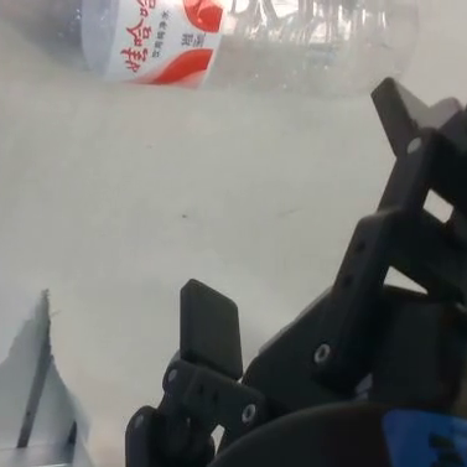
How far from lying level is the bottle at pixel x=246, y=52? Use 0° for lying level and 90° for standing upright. 0°
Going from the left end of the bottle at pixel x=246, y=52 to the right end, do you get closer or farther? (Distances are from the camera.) farther
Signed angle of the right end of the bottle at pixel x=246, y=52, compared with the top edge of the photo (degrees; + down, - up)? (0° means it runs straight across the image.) 2
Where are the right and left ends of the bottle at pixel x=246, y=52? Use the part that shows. x=414, y=58 and x=82, y=45
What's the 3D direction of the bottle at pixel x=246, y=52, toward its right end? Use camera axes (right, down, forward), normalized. x=0.91, y=-0.05, z=0.40
